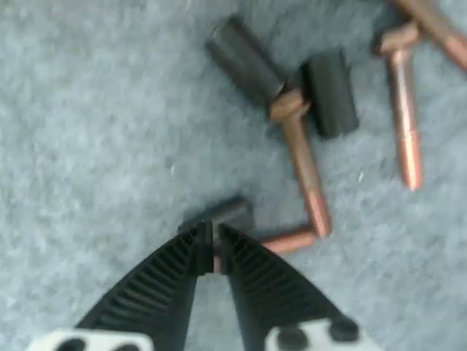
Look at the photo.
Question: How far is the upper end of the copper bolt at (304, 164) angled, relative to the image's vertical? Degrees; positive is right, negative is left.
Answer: -17

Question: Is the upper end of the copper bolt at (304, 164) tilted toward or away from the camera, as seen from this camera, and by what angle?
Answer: toward by 27°

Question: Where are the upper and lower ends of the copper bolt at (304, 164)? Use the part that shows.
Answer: (282, 93) and (326, 236)

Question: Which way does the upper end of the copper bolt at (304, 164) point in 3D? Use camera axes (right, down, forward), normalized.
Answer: (-0.35, -0.85, -0.39)

